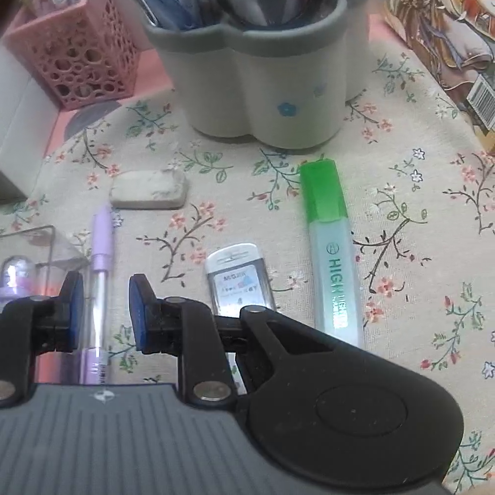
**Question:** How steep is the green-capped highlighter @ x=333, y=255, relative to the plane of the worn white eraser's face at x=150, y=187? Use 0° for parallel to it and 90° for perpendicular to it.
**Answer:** 1°

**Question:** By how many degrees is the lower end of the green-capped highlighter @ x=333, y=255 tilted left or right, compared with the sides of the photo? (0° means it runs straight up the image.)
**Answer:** right by 6°

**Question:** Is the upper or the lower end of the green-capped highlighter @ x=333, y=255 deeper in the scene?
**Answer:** the upper end

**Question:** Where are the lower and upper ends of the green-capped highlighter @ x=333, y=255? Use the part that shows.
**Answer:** x=338, y=350 and x=317, y=160

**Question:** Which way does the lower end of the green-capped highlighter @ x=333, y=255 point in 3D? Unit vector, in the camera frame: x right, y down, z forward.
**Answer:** x=0.03, y=0.91, z=-0.41

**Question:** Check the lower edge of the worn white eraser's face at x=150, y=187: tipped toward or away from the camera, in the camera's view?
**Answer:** toward the camera

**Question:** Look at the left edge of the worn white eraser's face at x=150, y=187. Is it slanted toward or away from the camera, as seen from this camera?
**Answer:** away from the camera

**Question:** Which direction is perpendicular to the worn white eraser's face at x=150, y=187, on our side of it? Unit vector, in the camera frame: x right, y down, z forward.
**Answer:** x=-0.10, y=-0.39, z=-0.92

